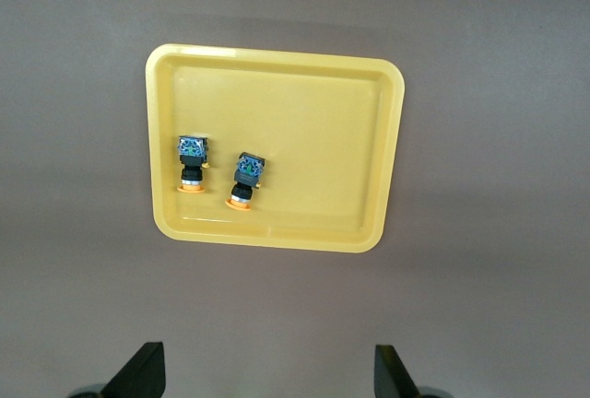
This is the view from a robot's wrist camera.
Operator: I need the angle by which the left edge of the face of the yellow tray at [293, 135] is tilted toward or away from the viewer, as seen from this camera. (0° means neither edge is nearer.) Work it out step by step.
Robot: Normal (right, down, forward): x=-0.02, y=0.26, z=-0.97
Result: Away from the viewer by 1°.
